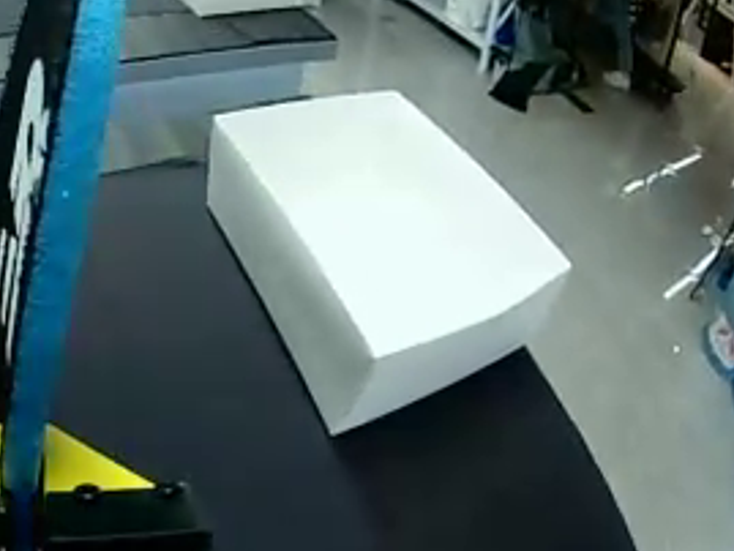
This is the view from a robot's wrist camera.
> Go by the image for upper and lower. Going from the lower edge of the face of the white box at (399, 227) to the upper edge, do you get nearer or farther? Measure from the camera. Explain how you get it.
Normal (right, down, forward): x=0.28, y=-0.68, z=-0.68
Result: farther
